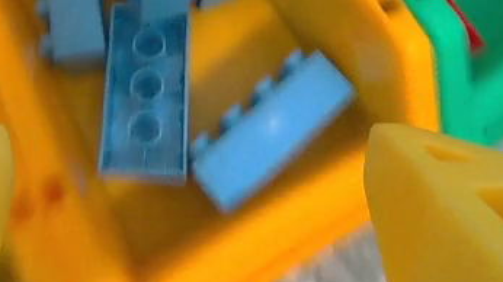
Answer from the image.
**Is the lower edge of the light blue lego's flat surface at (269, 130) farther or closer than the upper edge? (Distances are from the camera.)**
closer

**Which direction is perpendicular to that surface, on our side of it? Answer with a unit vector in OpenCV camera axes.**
[0.07, -0.16, -0.98]

